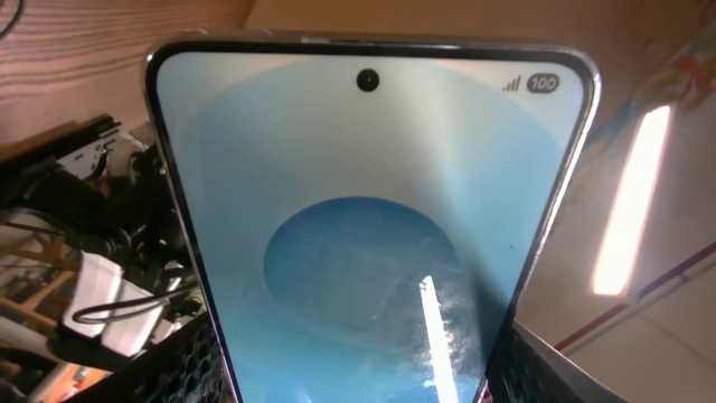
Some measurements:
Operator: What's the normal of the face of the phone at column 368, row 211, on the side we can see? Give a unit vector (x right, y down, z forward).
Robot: x=-0.04, y=0.50, z=-0.86
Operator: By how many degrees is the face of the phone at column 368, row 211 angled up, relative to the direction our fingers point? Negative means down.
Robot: -4
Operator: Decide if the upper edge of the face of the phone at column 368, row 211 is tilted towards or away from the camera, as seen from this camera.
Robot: towards the camera
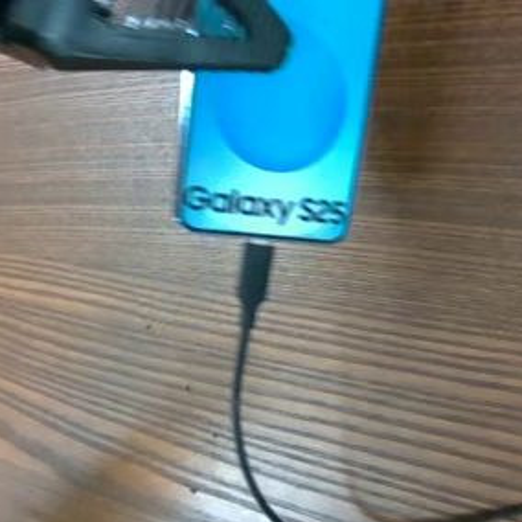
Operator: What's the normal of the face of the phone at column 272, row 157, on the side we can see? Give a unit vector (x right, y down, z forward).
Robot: x=0.18, y=0.06, z=-0.98
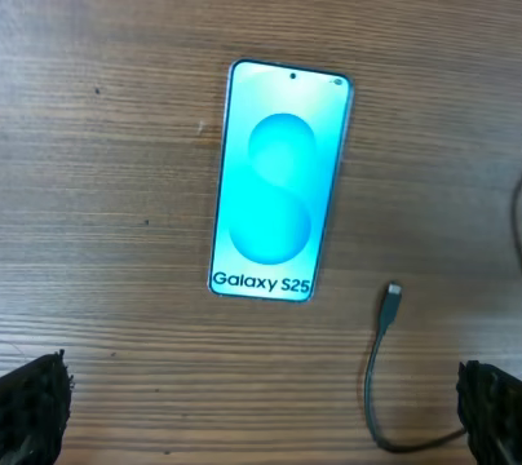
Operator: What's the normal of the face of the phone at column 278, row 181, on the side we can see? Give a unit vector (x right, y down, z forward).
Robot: x=0.04, y=0.35, z=-0.94
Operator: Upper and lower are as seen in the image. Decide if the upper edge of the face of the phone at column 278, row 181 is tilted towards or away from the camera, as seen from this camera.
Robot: towards the camera
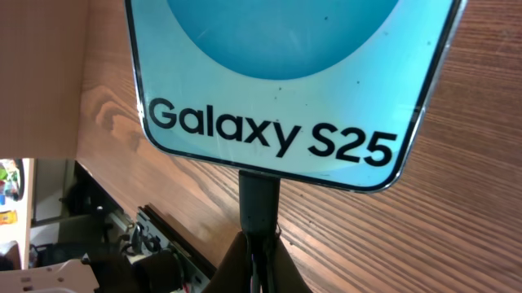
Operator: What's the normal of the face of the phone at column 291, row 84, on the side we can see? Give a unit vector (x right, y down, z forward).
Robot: x=-0.24, y=0.39, z=-0.89
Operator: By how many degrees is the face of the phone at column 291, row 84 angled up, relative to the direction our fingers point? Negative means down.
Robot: 1
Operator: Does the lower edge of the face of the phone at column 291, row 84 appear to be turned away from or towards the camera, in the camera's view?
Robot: away from the camera
